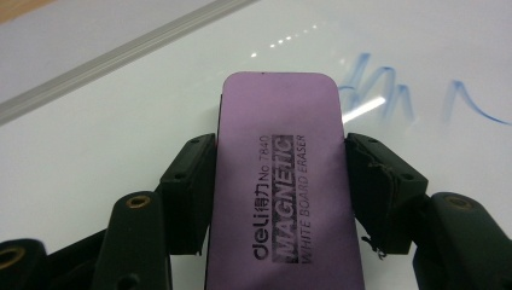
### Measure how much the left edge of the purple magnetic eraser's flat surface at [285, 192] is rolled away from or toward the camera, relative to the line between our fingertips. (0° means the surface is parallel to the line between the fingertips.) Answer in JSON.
{"direction": "none", "degrees": 0}

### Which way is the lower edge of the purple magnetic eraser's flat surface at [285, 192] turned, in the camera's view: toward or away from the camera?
toward

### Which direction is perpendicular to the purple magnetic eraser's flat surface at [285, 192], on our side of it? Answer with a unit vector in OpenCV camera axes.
(0.00, -0.43, -0.90)

